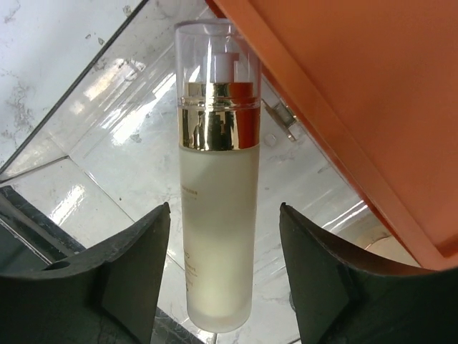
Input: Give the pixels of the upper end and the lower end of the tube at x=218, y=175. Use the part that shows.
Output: x=216, y=19 and x=219, y=332
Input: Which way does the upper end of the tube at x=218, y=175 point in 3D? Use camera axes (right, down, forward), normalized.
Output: (0.00, -0.95, -0.32)
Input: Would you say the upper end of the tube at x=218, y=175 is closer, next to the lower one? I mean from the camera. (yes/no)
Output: yes
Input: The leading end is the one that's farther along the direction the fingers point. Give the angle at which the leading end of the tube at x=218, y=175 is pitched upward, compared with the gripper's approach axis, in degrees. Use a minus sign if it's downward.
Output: 59
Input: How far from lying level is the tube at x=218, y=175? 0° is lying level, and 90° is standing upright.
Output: 0°
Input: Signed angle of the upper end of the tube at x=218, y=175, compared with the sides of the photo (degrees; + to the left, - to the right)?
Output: 0
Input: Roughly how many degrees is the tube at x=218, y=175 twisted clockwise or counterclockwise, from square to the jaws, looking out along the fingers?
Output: 1° CW
